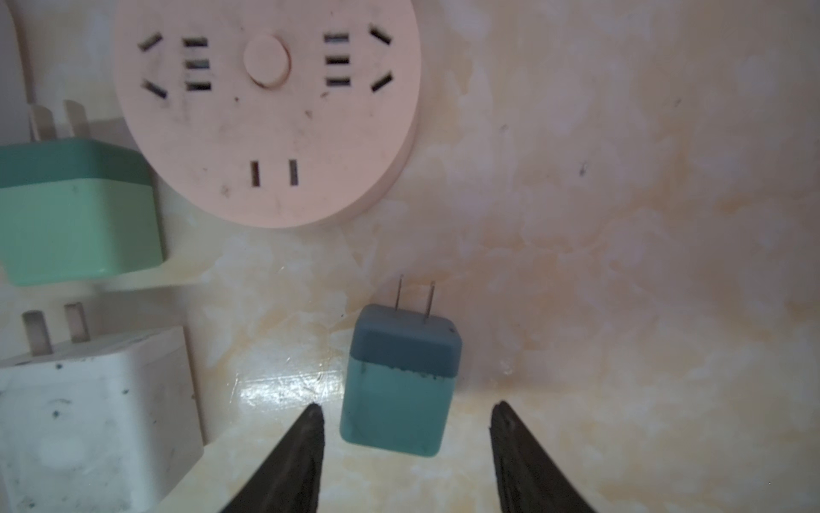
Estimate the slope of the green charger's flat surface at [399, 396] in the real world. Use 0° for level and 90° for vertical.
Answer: 3°
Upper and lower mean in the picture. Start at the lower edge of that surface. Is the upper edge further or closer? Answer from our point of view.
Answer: closer
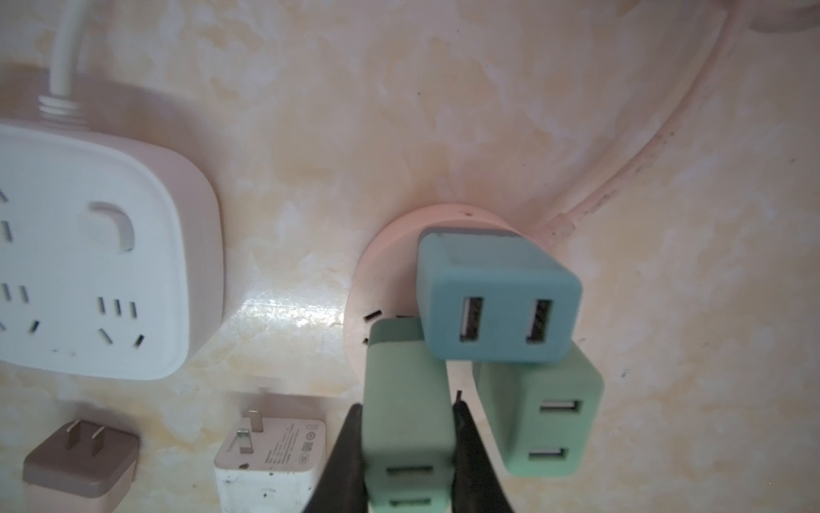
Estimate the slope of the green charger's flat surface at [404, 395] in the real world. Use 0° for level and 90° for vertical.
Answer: 75°
